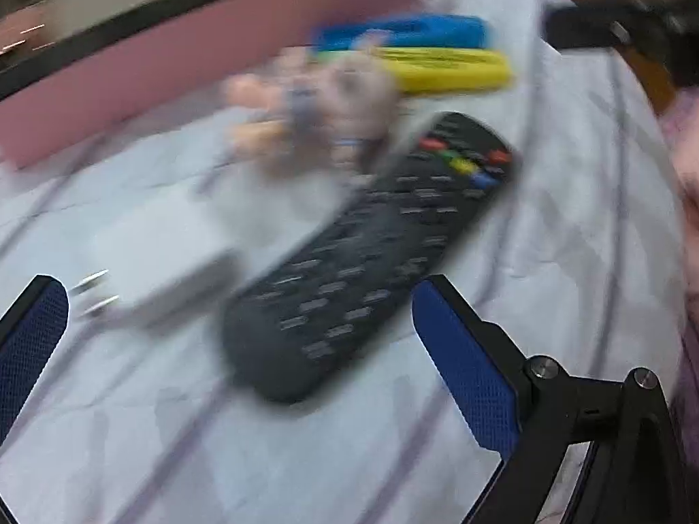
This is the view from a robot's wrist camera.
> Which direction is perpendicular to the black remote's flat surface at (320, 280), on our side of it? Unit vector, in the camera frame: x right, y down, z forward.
(0.05, -0.37, -0.93)
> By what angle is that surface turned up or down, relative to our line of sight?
19° up.
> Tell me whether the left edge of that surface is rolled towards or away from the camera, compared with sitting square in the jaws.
Away from the camera.
